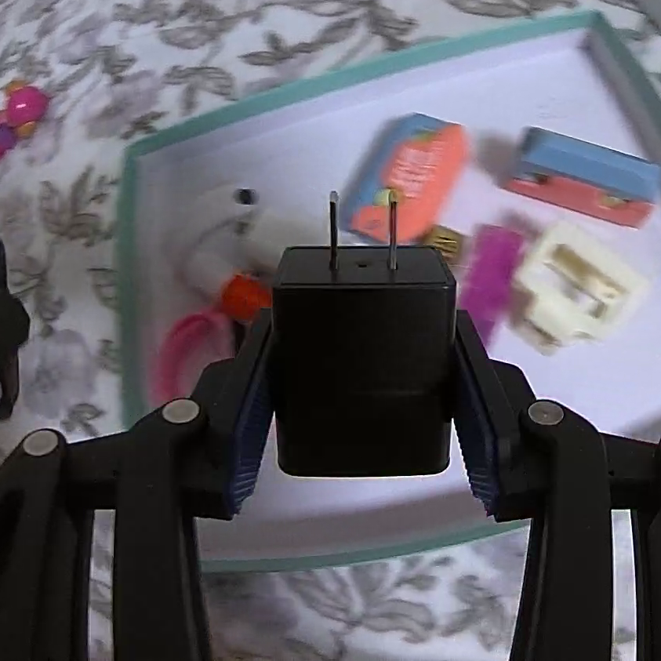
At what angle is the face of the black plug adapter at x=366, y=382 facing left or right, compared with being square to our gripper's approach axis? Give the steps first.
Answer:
Normal (right, down, forward): [-0.10, 0.41, -0.91]
Fingers: [0.05, -0.51, 0.86]
Result: left by 3°
